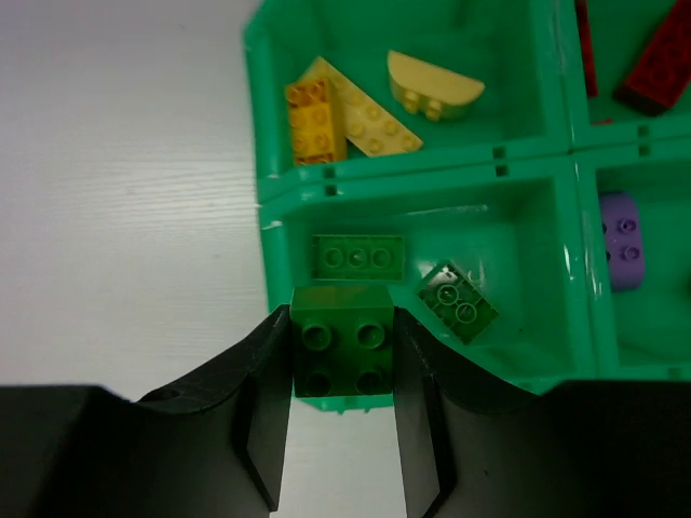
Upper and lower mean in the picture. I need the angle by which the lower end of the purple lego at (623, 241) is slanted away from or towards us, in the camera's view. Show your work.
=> Ends: lower (630, 290); upper (616, 192)
Axis, upper to lower (right, down, forward): x=0.13, y=0.99, z=-0.01
Result: Away by 2 deg
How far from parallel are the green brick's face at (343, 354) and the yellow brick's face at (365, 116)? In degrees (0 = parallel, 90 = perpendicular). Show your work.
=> Normal (right, down, forward): x=0.03, y=0.22, z=-0.97
Other normal: x=-0.10, y=-0.02, z=-0.99
Result: 16 deg
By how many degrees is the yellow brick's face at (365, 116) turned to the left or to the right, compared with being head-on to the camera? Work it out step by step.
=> Normal (right, down, forward): x=-0.10, y=-0.02, z=-0.99
Result: Left by 4 deg
